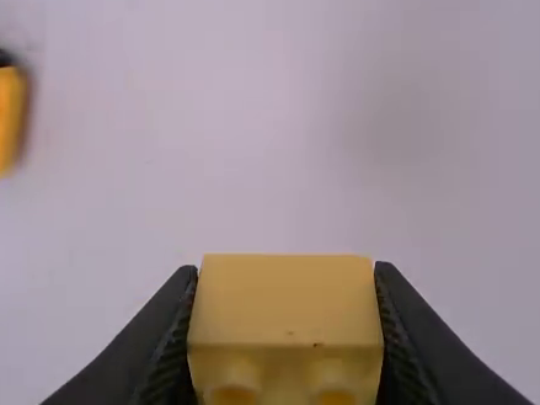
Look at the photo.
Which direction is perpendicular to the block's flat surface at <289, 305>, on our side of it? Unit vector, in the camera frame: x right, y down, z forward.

x=-0.01, y=-0.75, z=-0.66

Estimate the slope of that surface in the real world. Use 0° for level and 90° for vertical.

72°

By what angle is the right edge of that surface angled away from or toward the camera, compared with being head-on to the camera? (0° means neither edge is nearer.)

away by 1°

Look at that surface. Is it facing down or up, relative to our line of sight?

up

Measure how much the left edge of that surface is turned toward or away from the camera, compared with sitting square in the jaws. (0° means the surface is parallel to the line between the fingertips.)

toward by 1°

